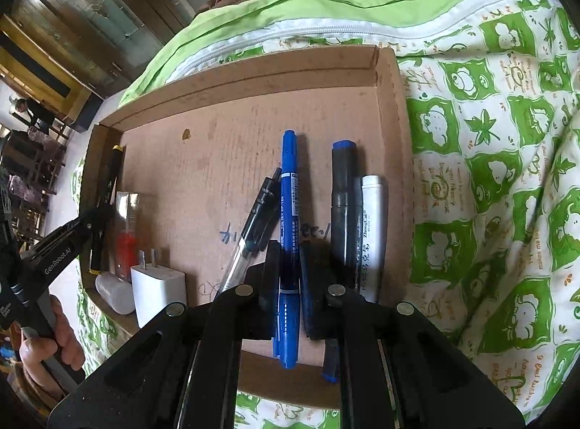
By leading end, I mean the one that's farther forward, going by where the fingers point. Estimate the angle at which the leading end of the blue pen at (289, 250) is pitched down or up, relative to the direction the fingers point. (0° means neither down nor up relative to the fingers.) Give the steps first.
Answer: Ends: upper (289, 130); lower (288, 368)
Axis, lower to upper (right, down, forward): (0.00, -0.98, 0.19)
Fingers: (-0.01, -0.34, 0.94)
Result: Up by 59 degrees.
